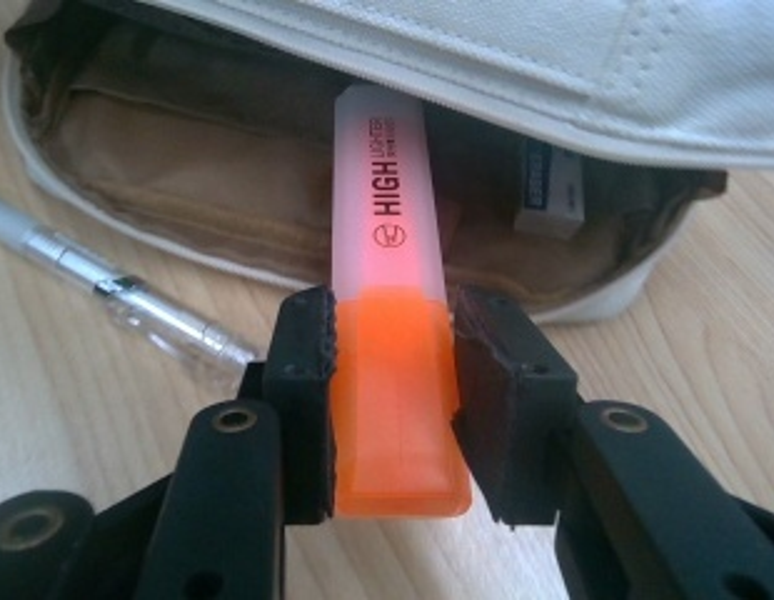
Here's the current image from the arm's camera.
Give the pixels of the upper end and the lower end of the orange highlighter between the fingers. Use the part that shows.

(375,84) and (400,517)

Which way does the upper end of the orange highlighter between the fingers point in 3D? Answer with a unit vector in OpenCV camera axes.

(-0.05, -0.85, 0.53)

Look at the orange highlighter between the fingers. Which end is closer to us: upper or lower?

the lower end

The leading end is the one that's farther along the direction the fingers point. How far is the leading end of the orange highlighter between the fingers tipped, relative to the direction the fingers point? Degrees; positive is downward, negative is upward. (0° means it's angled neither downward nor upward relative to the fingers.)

-40

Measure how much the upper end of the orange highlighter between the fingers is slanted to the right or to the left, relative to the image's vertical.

to the left by 3°

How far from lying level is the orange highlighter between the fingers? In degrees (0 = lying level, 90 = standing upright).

6°

